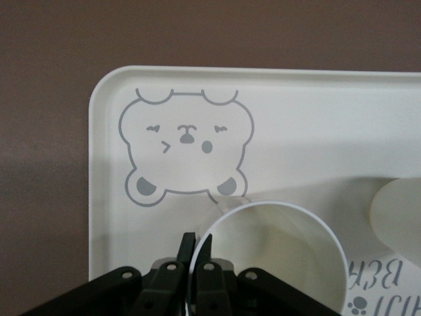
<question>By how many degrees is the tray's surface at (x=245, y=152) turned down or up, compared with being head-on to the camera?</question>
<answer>up by 1°</answer>
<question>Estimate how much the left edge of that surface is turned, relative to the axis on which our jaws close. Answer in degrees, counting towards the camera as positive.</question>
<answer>3</answer>
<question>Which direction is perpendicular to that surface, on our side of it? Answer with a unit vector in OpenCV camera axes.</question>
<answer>x=0.03, y=0.00, z=-1.00</answer>
